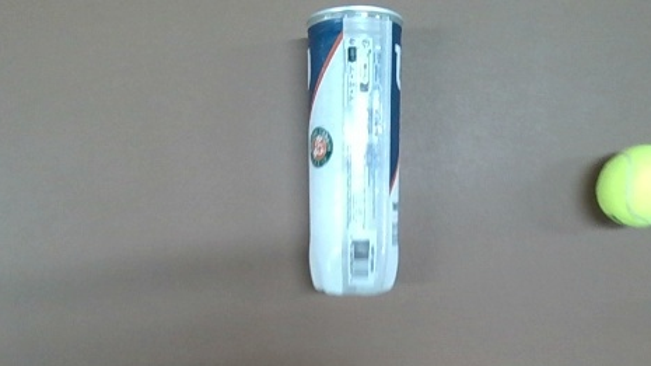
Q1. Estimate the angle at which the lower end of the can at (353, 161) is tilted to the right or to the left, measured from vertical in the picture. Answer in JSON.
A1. {"direction": "left", "degrees": 1}

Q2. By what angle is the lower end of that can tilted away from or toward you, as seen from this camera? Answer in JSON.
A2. {"direction": "none", "degrees": 0}

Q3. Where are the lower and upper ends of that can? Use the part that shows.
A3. (351, 295) and (355, 6)

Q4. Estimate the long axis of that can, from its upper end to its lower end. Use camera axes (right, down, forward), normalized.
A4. (0.00, 1.00, 0.03)

